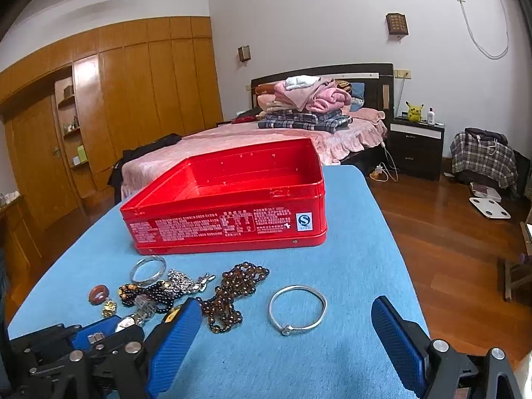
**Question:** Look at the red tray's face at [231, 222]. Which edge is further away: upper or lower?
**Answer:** the lower edge

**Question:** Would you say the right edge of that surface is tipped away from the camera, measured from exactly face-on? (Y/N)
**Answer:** N

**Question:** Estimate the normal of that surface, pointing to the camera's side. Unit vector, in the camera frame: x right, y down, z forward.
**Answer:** [-0.12, 0.41, -0.90]

